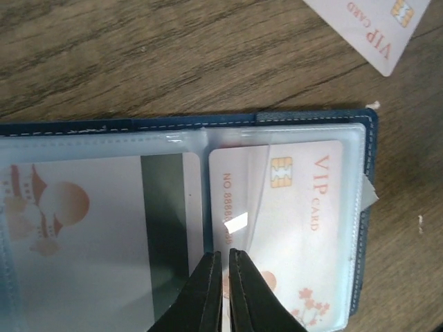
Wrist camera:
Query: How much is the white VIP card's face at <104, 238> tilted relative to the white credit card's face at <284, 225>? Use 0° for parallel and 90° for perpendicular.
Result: 1°
